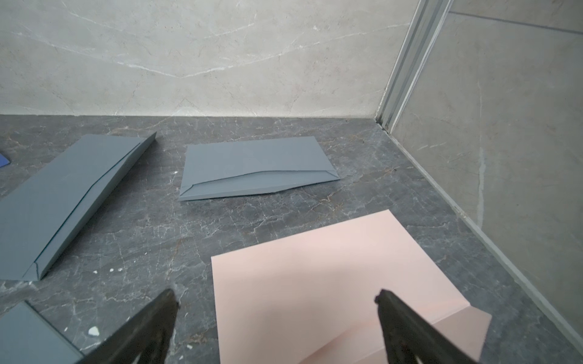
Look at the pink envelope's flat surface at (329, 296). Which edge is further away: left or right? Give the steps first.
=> Normal (right, down, forward): [0.10, -0.74, -0.67]
Result: Right.
